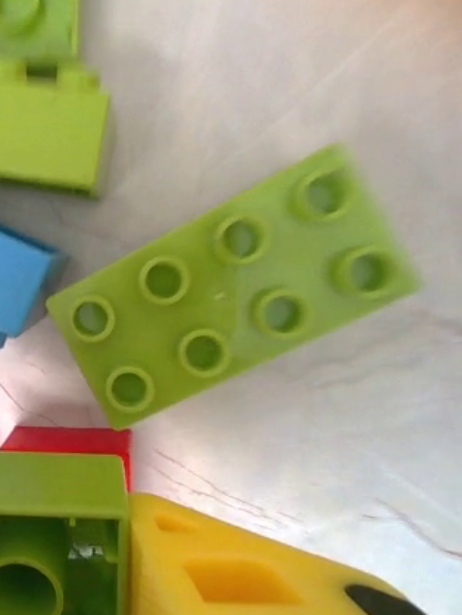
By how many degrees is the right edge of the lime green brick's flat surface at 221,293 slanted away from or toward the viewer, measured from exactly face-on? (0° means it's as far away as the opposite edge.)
7 degrees away.
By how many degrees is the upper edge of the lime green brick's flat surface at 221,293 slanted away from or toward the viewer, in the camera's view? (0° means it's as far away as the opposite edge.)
3 degrees toward.
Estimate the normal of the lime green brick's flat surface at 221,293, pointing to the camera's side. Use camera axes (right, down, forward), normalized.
(0.14, 0.07, -0.99)
